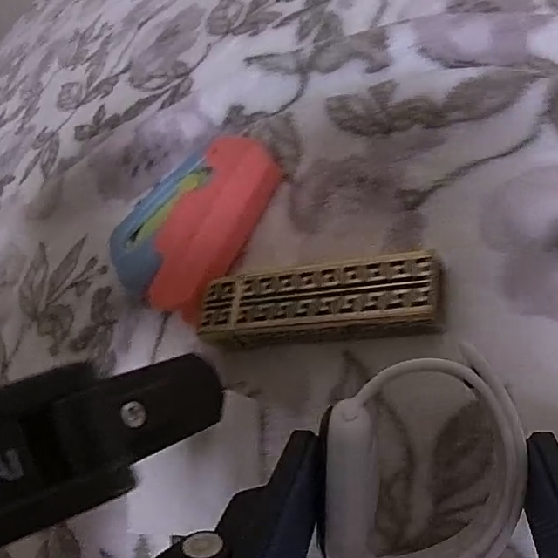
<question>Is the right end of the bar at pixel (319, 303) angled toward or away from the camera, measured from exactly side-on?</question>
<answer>Toward</answer>
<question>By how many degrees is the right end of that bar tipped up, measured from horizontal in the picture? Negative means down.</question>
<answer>6</answer>
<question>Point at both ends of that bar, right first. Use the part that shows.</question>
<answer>(445, 289) and (194, 317)</answer>
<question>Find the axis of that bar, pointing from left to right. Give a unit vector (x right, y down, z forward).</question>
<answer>x=0.86, y=-0.12, z=-0.49</answer>
